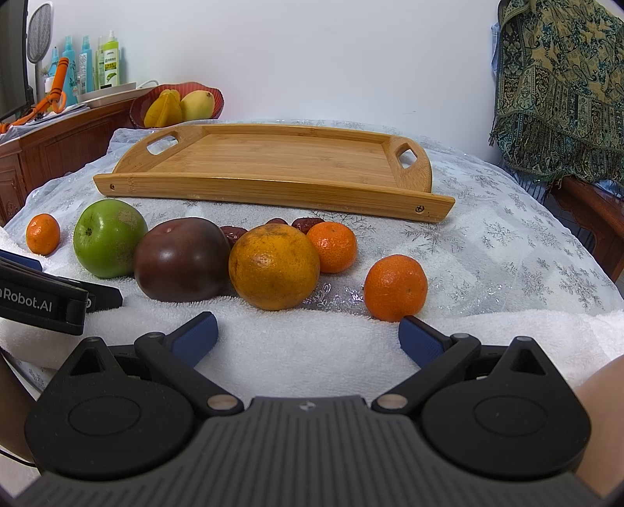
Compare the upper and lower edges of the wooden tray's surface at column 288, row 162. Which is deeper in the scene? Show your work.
Normal (right, down, forward): x=0.06, y=-0.82, z=-0.57
Result: Upper
